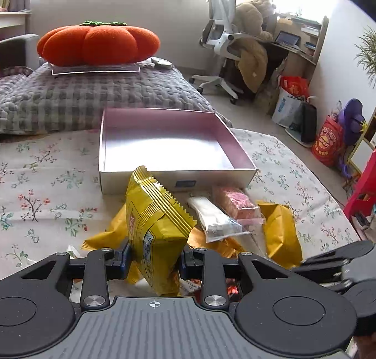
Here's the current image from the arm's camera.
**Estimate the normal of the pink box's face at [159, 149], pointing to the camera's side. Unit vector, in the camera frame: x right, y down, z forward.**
(0.24, -0.69, -0.69)

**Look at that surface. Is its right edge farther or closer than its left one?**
farther

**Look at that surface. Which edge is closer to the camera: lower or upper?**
the lower edge

